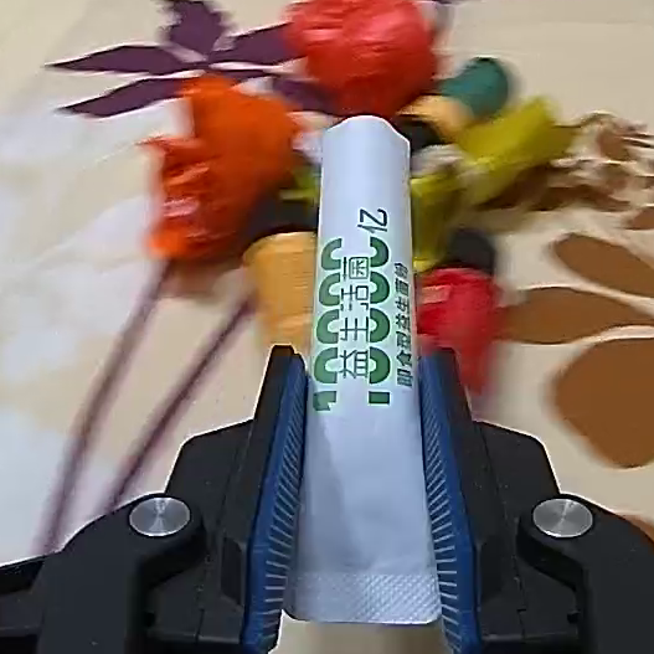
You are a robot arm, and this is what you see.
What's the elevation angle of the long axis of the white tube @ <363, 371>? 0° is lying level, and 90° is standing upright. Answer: 10°
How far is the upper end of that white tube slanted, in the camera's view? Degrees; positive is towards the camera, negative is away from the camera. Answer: -32
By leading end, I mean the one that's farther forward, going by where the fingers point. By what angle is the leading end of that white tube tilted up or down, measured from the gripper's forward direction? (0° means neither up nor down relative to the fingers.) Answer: 33° up
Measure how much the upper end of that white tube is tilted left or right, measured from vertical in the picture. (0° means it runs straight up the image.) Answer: 1° left
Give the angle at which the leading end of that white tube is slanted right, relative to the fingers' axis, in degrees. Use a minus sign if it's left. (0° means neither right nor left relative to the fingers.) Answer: -1
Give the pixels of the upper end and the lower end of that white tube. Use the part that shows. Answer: <361, 116> and <366, 625>
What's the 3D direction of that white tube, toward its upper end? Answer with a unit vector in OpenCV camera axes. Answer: (0.02, -0.85, 0.53)
